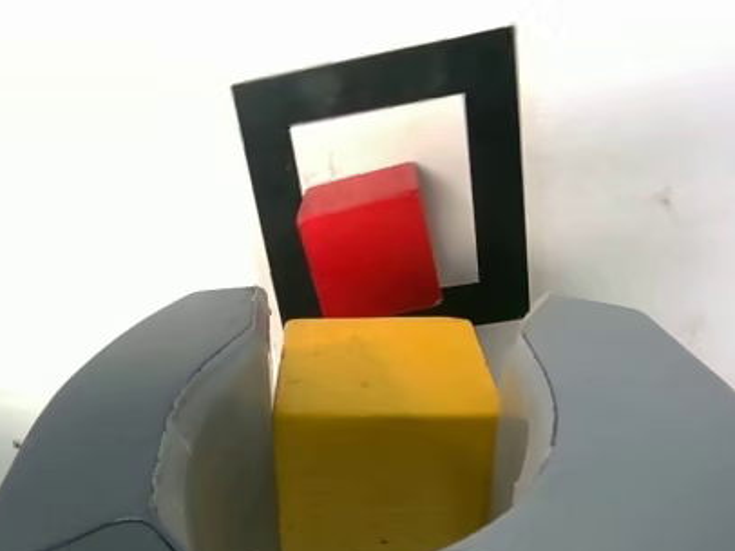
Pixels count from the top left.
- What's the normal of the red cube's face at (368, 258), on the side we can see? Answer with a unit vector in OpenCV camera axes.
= x=0.01, y=0.34, z=-0.94
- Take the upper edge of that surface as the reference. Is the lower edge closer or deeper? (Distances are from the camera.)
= Deeper
